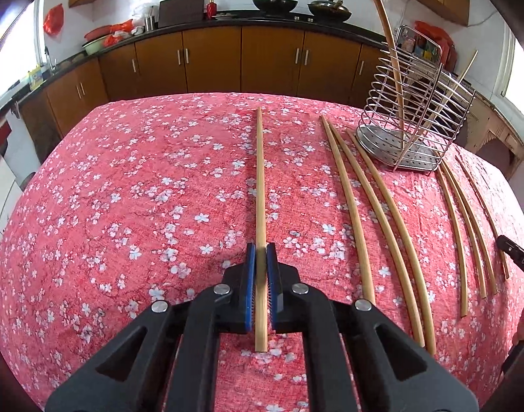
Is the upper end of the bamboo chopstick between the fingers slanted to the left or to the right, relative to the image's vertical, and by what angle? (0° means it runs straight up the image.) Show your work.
Ends: upper 259,107; lower 261,352
Result: 0°
